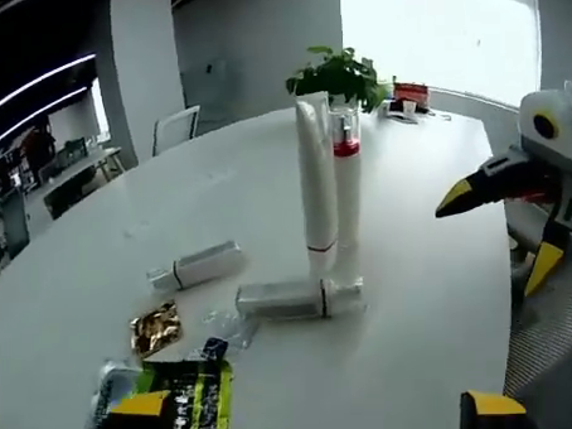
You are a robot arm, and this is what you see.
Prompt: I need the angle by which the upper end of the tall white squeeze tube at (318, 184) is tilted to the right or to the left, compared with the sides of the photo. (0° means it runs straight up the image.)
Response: Left by 4 degrees

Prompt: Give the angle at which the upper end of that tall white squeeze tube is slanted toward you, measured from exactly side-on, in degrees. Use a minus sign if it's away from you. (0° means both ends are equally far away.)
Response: 25

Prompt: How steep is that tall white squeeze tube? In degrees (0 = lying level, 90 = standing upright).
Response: 88 degrees

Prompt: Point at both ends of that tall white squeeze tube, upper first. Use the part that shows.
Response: (311, 93) and (323, 276)

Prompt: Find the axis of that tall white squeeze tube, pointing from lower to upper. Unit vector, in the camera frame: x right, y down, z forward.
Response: [-0.13, -0.88, -0.46]

